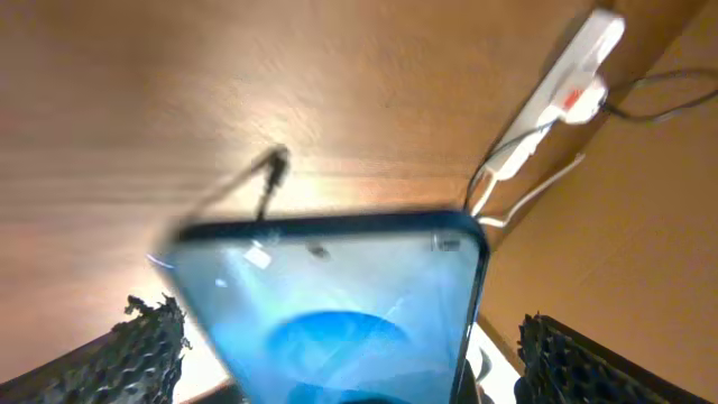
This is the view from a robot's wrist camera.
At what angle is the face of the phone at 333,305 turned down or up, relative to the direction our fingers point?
Down by 8 deg.
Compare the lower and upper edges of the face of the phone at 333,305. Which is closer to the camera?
Upper.
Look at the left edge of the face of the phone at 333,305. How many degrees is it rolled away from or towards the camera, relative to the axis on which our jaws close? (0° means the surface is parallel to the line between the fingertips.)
Away by 1 deg.
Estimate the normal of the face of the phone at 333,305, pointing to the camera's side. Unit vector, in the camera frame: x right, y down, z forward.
[-0.02, 0.55, -0.83]
